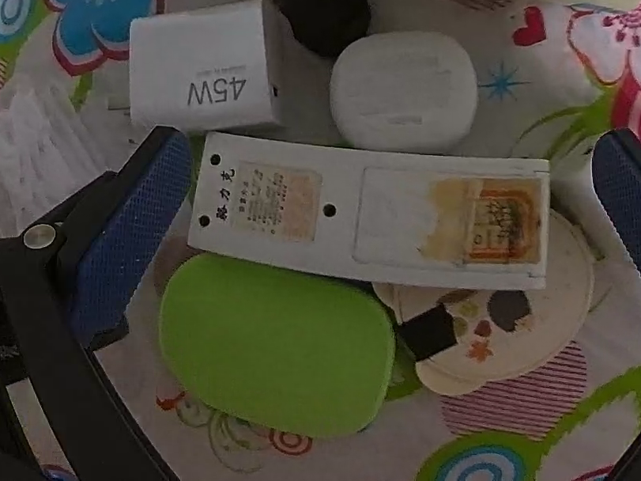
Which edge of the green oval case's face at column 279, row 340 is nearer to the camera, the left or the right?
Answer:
the right edge
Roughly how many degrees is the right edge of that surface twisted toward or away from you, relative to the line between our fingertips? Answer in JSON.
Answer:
{"direction": "toward", "degrees": 2}
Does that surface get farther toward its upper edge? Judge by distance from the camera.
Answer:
no
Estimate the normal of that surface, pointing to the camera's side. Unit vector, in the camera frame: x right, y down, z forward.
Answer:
(-0.17, 0.14, -0.98)
